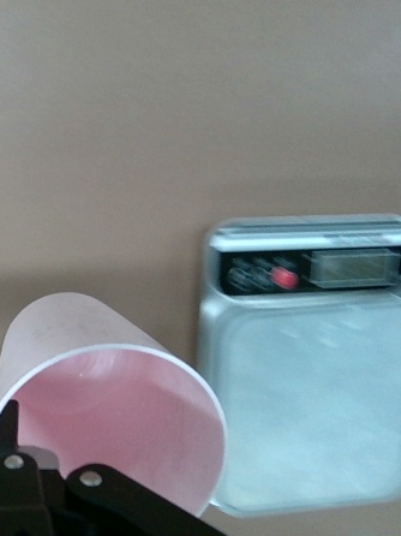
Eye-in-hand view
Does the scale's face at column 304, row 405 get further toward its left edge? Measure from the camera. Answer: no
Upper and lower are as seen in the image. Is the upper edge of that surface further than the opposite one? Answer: no
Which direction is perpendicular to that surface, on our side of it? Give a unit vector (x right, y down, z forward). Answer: x=0.44, y=0.25, z=-0.86
